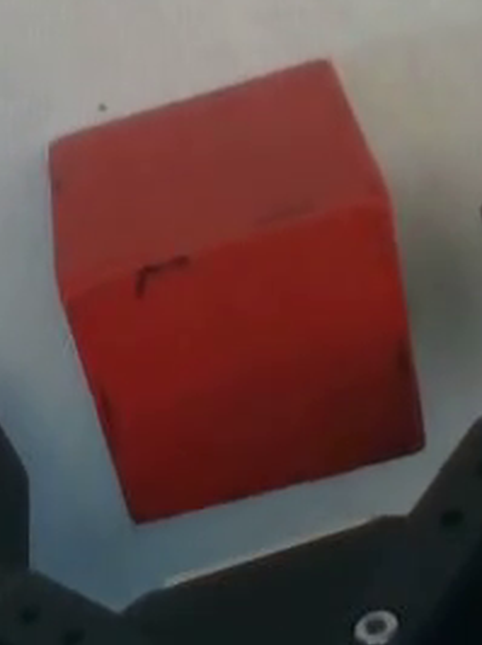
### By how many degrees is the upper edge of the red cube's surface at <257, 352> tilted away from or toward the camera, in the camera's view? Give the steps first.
Normal (right, down, forward): [0.14, 0.51, -0.85]
Result: Toward by 33°.

